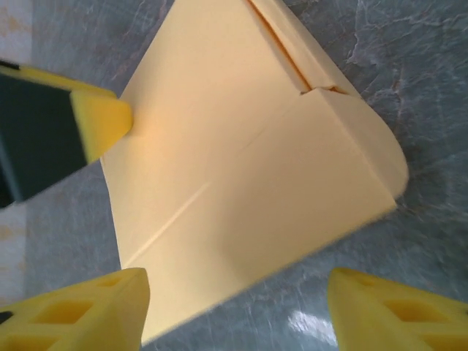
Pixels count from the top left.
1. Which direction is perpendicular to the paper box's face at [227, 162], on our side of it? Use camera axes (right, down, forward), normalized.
x=-0.68, y=-0.06, z=-0.73
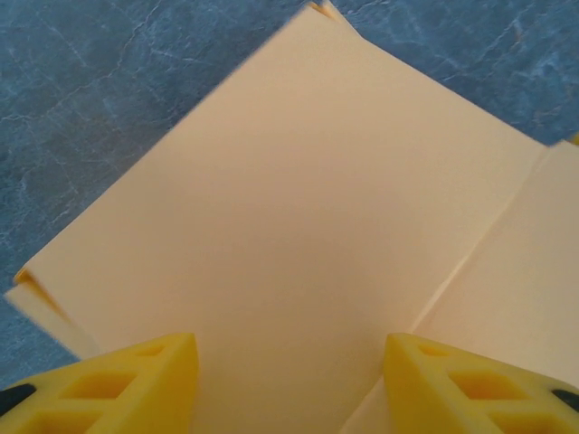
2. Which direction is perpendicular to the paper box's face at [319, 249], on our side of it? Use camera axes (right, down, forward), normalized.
x=-0.01, y=-0.31, z=-0.95
